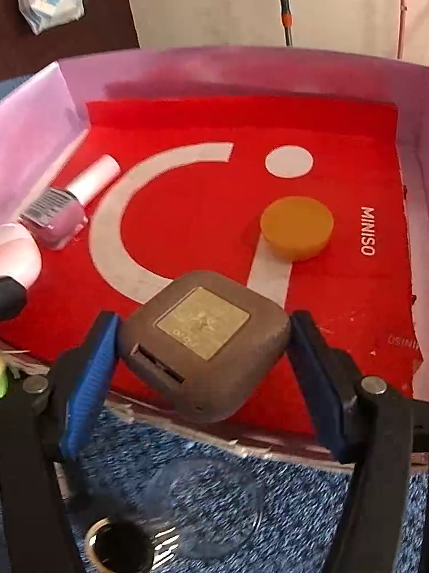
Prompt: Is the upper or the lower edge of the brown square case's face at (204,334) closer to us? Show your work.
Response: Normal (right, down, forward): (-0.04, -0.67, -0.74)
Result: lower

